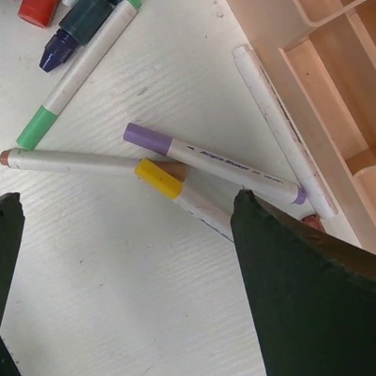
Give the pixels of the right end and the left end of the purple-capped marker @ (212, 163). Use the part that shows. (306, 200) and (125, 129)
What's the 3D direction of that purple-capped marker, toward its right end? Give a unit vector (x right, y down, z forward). [0.93, 0.36, 0.11]
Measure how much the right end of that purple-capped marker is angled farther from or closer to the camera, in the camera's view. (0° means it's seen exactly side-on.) farther by 9°
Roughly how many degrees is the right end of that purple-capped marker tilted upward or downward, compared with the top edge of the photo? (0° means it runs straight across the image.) down by 21°
